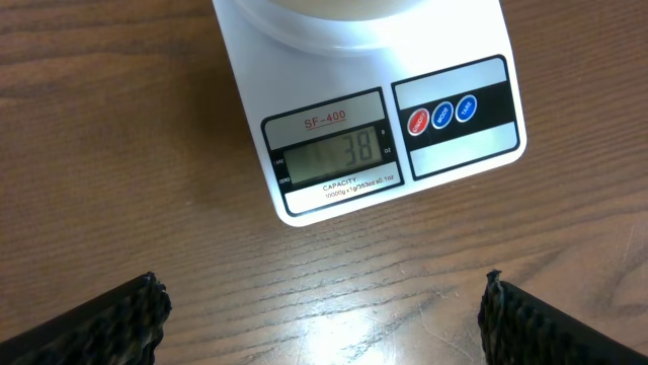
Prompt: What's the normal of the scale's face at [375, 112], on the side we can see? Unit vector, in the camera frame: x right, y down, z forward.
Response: (0.11, 0.11, -0.99)

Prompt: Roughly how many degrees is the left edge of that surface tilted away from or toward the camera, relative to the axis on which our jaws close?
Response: 7 degrees toward

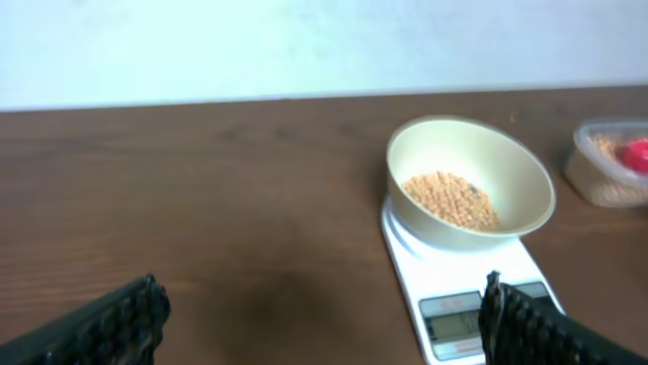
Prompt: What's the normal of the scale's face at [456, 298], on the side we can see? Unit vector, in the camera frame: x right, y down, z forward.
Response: (0.09, -0.60, -0.79)

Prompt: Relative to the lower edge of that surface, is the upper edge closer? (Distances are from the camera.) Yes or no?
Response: No

